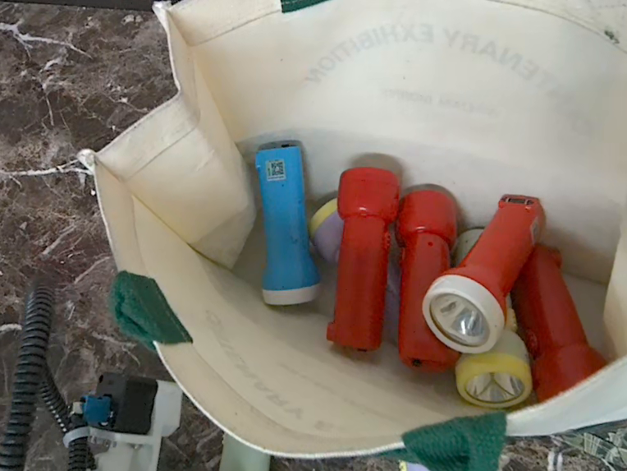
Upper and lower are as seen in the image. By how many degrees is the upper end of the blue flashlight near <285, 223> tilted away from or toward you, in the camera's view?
0°
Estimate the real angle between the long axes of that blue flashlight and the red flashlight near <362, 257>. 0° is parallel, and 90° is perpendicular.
17°
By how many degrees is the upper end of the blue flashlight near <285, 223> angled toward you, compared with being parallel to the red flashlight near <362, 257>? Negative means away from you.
11
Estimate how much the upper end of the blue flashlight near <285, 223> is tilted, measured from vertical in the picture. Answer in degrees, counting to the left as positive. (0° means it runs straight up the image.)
7
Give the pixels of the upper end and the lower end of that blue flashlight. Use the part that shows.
<275, 143> and <294, 304>
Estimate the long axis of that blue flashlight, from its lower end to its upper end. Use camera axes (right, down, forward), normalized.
[-0.12, -0.99, -0.03]
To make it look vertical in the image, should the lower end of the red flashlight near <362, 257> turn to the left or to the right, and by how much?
turn it 4° right
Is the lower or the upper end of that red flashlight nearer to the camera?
lower
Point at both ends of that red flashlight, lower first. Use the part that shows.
<357, 350> and <368, 167>
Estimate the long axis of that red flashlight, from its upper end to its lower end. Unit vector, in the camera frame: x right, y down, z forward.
[-0.09, 0.98, -0.18]
